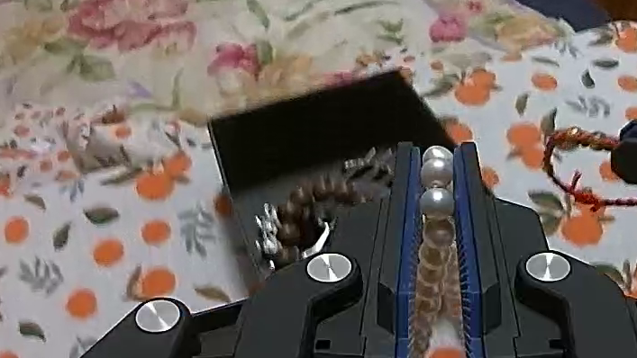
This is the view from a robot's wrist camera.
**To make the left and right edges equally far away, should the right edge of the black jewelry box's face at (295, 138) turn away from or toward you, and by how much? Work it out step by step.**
Normal (right, down, forward): [0.31, 0.54, -0.78]
Result: turn it toward me by 18 degrees

